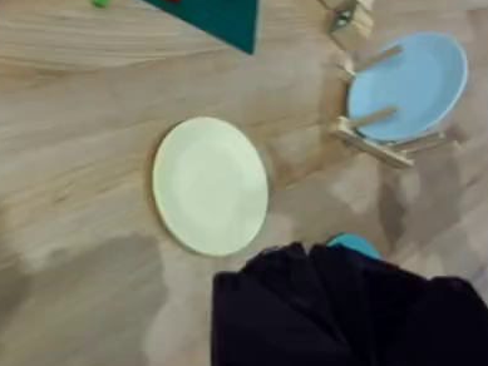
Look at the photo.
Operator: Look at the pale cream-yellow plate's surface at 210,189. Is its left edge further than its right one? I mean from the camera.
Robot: no
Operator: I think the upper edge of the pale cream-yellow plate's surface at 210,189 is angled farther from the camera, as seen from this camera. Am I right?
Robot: yes
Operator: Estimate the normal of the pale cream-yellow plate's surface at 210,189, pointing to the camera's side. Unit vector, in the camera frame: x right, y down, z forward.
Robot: (0.62, -0.17, -0.76)
